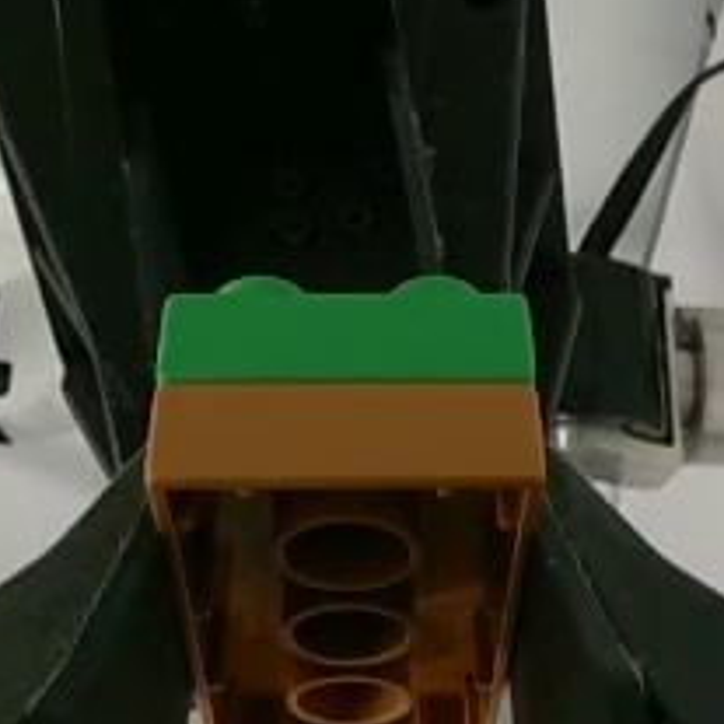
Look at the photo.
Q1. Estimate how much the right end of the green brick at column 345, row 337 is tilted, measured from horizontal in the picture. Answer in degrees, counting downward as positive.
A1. -2

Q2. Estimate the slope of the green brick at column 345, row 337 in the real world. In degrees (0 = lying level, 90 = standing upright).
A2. 84°

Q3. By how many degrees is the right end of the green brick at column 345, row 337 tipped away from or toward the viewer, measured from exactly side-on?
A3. 1° toward

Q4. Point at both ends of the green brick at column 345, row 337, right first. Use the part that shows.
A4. column 532, row 331 and column 158, row 342

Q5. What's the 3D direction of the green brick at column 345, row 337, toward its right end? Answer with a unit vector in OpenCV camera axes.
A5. (1.00, -0.03, 0.00)

